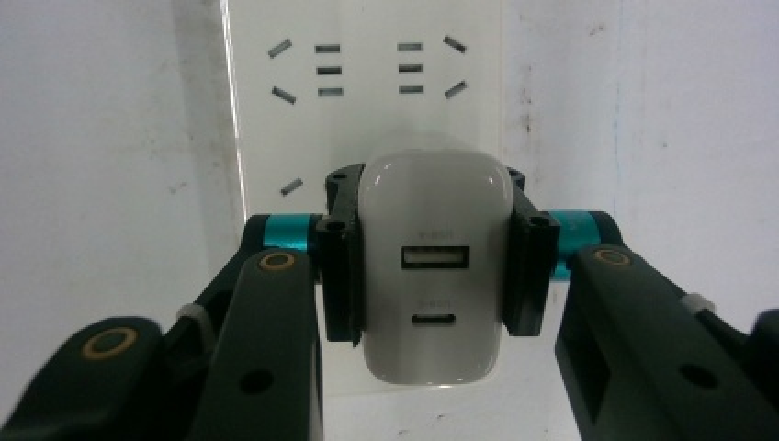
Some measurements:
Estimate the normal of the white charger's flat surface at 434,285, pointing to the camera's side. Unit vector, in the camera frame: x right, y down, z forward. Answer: x=0.00, y=0.27, z=-0.96
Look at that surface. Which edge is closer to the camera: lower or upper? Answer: upper
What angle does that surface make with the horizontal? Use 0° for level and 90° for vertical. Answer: 8°
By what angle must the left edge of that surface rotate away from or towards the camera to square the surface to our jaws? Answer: 0°
